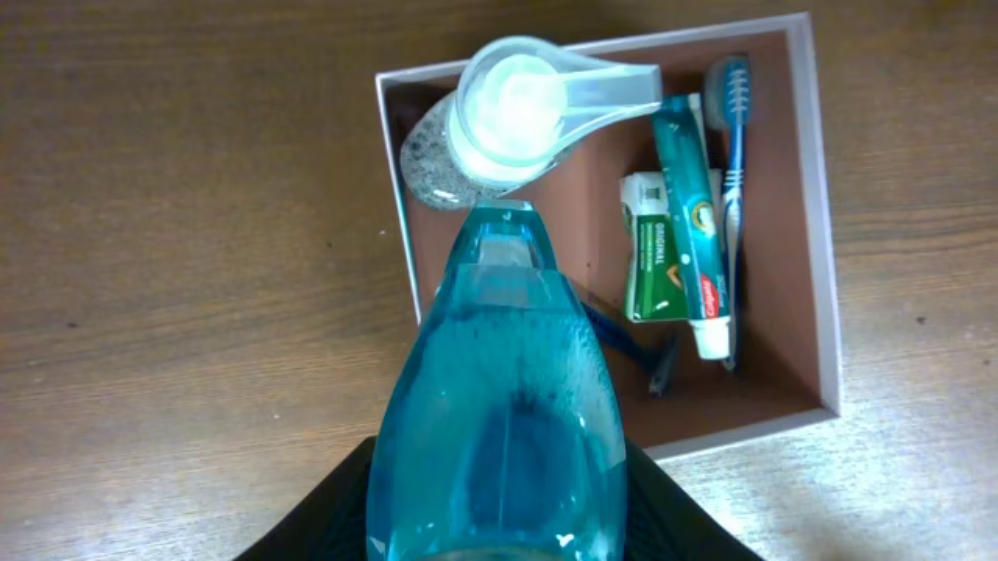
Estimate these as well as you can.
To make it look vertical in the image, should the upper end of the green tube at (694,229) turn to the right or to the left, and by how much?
Turn it 10 deg to the right

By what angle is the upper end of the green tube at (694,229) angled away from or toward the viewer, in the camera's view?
2 deg away from the viewer

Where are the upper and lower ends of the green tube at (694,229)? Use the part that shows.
(670,97) and (717,359)

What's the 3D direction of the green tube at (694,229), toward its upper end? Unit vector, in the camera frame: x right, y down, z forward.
x=-0.17, y=-0.98, z=0.01

